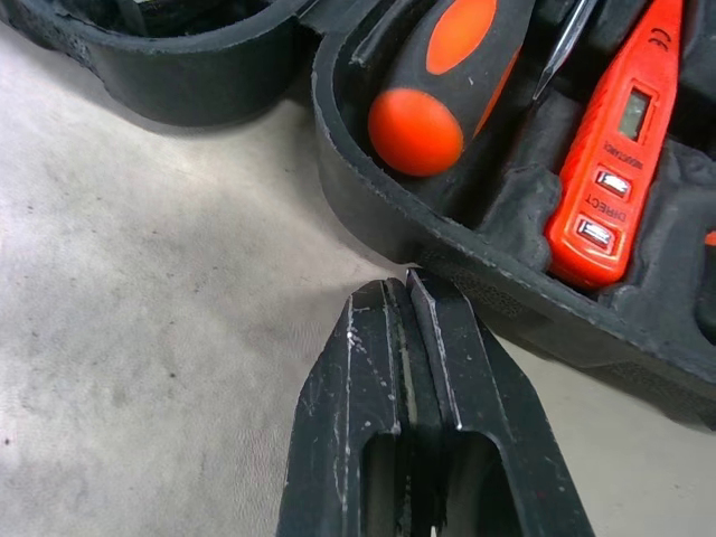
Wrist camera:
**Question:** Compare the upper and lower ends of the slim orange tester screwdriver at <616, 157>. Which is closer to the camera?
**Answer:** Lower

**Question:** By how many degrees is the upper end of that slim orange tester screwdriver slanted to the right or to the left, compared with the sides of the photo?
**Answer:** Right by 18°

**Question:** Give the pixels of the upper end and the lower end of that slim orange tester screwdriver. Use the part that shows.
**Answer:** <666, 0> and <576, 285>

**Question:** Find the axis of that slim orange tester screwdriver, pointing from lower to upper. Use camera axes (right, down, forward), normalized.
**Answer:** x=0.44, y=-0.83, z=0.35

